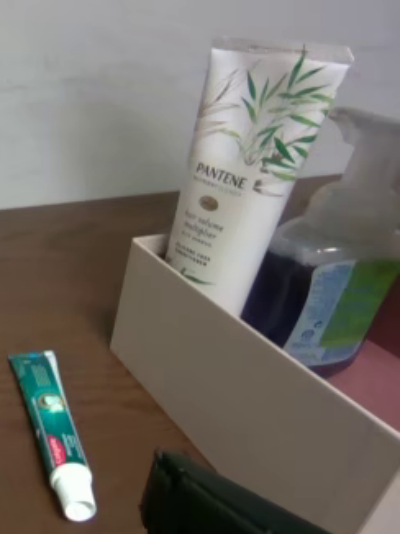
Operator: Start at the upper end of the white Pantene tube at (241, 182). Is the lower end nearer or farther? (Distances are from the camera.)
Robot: farther
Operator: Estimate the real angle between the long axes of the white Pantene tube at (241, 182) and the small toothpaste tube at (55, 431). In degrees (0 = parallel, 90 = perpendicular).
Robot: 86 deg
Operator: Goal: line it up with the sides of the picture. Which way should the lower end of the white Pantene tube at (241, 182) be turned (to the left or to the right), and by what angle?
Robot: turn it 16 deg right
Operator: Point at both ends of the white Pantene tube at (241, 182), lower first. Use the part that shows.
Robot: (205, 308) and (284, 38)
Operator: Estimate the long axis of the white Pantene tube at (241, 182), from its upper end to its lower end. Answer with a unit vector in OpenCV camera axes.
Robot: (-0.21, 0.91, 0.37)
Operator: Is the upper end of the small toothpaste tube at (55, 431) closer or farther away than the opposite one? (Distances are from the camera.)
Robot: farther away
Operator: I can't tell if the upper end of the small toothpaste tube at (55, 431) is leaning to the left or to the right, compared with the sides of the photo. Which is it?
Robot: left
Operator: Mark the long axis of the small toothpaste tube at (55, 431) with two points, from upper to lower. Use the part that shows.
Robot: (30, 350) and (83, 520)
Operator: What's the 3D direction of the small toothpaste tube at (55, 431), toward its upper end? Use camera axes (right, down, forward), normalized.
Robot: (-0.41, -0.48, 0.78)
